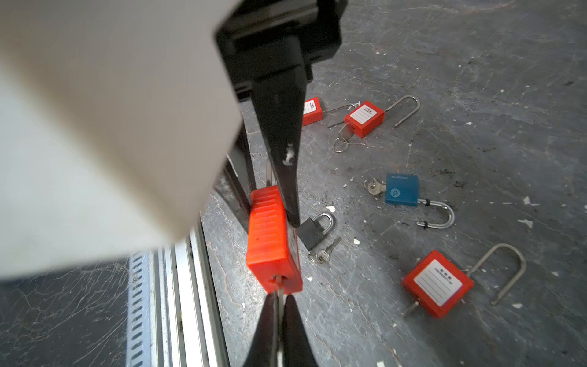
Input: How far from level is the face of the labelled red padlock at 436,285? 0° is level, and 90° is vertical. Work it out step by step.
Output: Normal (right, down, forward): [-0.25, -0.50, -0.83]
Up: [-0.26, -0.49, -0.83]
Result: 1 degree.
